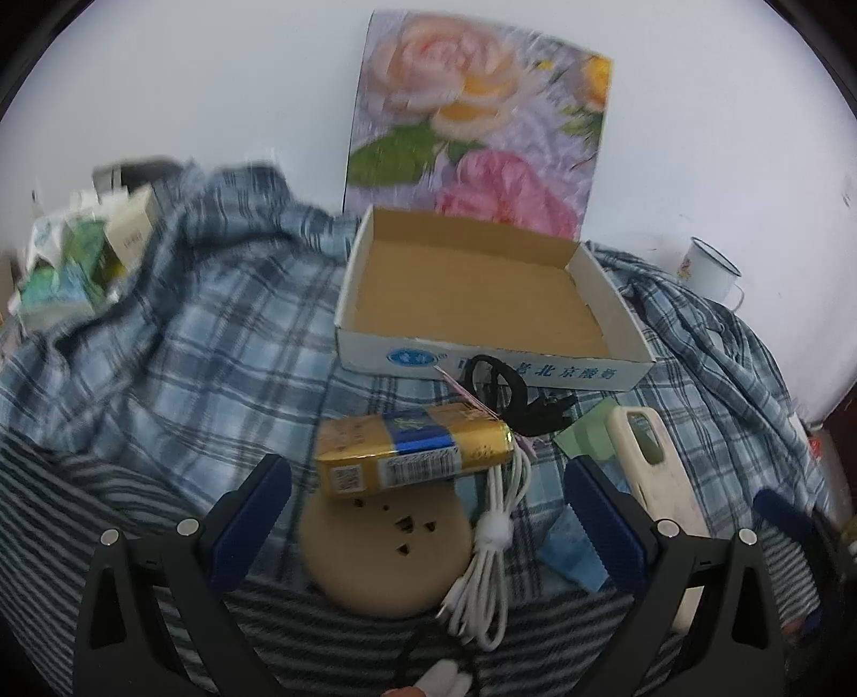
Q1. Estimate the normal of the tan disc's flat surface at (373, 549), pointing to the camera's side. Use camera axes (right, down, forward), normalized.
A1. [0.16, -0.71, -0.69]

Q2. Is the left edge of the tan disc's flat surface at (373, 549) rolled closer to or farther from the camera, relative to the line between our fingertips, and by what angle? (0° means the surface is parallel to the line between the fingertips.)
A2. closer by 9 degrees

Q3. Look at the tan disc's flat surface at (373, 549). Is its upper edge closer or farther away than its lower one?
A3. farther away

